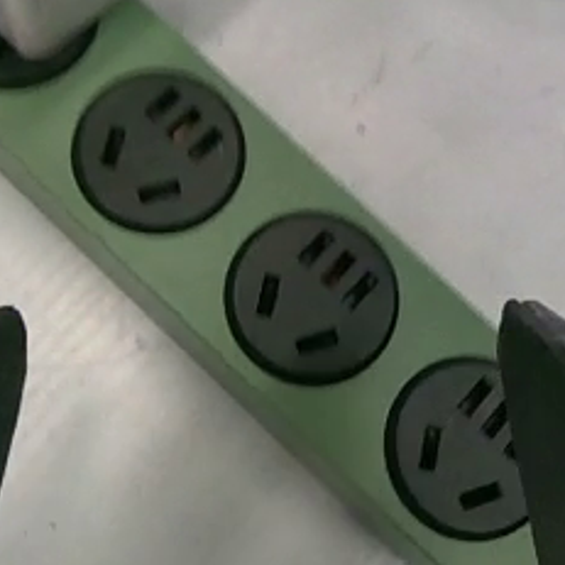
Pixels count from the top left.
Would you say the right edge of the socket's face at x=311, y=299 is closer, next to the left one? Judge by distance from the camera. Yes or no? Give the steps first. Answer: Normal (right, down, forward): [0.13, -0.19, -0.97]
Result: No
